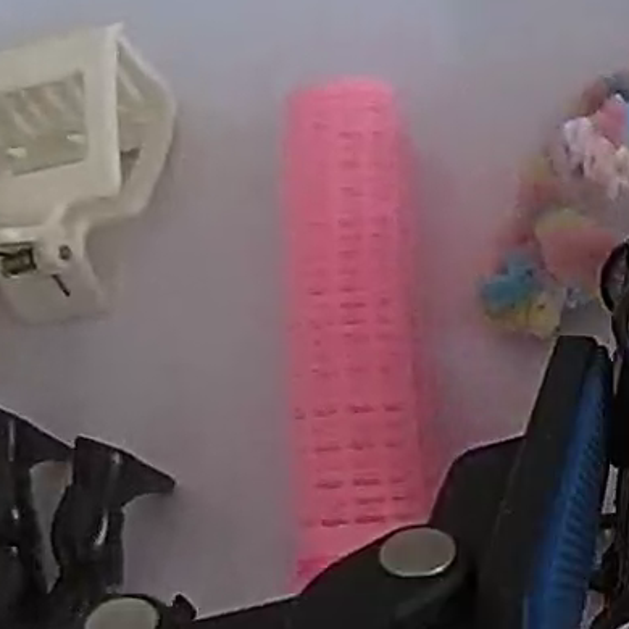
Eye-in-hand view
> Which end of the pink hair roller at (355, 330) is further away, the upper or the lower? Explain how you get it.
Ends: lower (374, 581); upper (352, 77)
Axis, upper to lower (right, down, forward): x=0.00, y=0.92, z=-0.40
Result: the upper end
